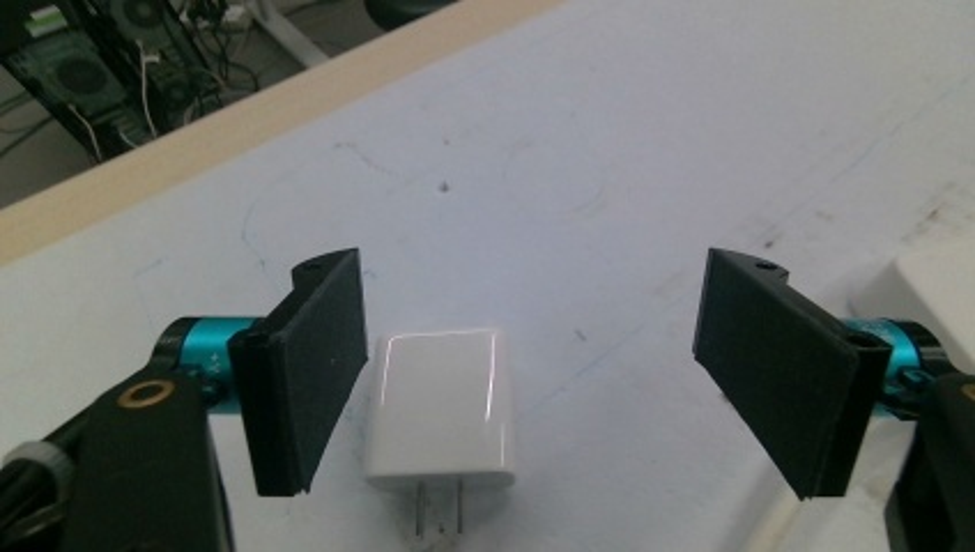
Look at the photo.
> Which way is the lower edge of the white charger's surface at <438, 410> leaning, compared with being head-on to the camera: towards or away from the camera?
Towards.
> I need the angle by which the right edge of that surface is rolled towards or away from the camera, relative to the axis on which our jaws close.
Towards by 3 degrees.
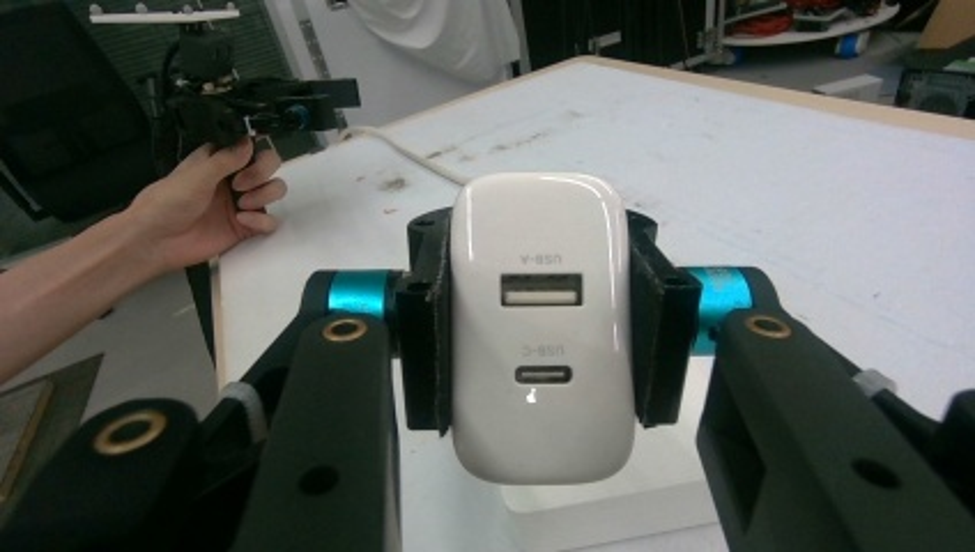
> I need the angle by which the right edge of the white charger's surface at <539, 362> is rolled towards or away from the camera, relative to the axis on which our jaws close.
Towards by 4 degrees.
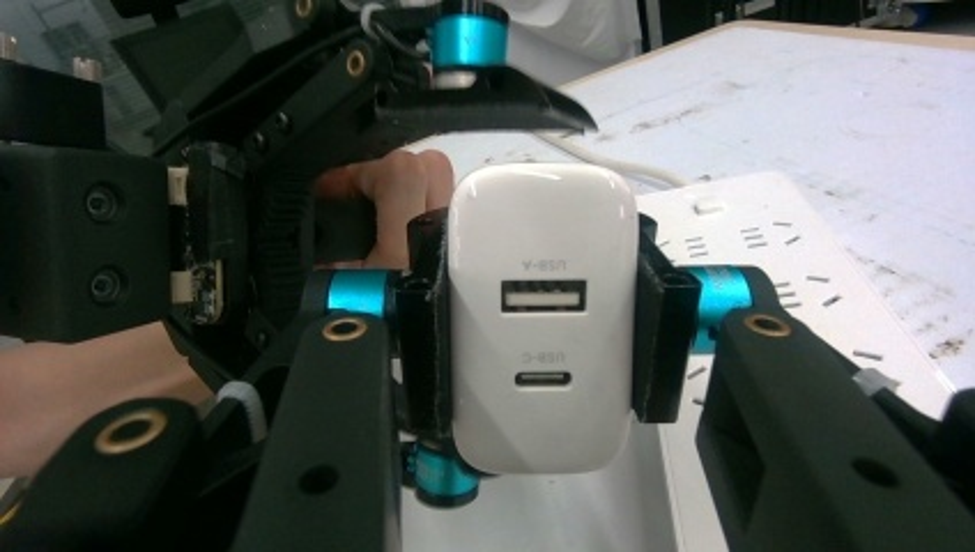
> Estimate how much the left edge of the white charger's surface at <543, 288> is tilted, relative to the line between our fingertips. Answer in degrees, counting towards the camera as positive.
-2
